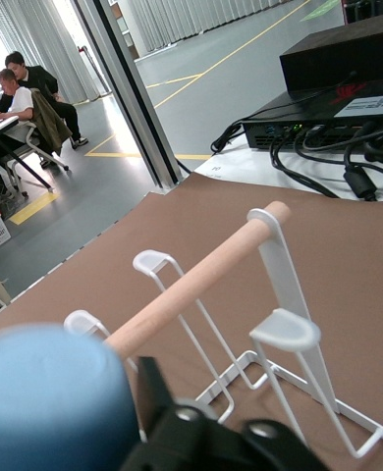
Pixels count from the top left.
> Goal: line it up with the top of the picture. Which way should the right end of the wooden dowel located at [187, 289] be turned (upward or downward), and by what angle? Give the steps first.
Ends: right [266, 224]; left [113, 350]
Result: Turn it down by 40 degrees.
